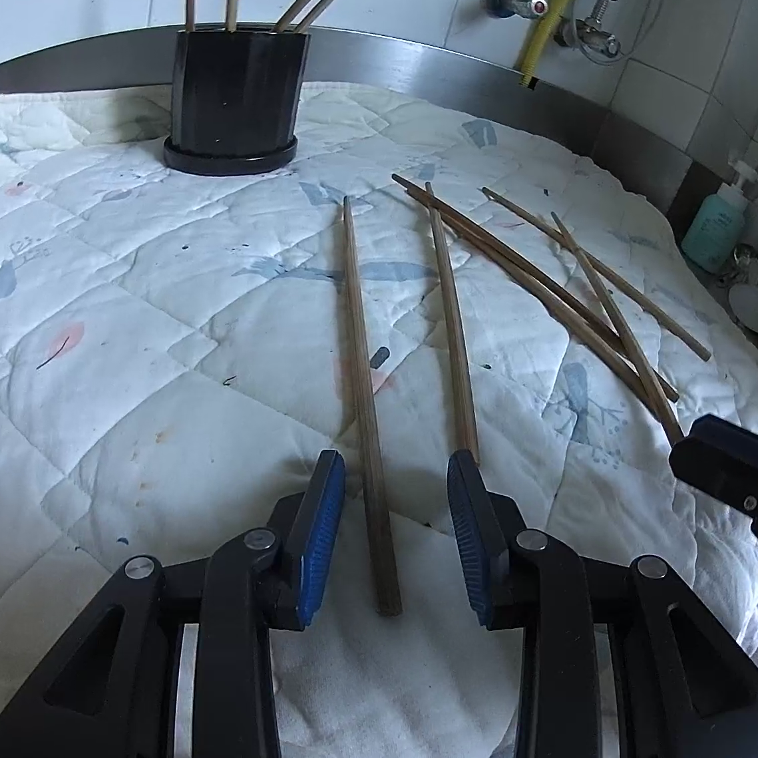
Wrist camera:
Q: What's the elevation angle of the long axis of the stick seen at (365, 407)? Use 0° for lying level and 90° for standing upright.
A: 0°
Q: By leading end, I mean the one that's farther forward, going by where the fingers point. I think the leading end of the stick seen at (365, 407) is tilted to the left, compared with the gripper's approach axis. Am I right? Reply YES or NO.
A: YES
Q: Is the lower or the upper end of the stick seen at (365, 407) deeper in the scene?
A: Upper
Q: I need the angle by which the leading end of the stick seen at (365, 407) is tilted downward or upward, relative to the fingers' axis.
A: 32° up
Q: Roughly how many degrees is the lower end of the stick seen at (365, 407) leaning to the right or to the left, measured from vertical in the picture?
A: 6° right
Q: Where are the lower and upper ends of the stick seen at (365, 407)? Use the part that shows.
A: (390, 616) and (346, 197)
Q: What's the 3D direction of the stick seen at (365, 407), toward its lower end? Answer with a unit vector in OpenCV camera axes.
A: [0.10, 0.77, -0.63]
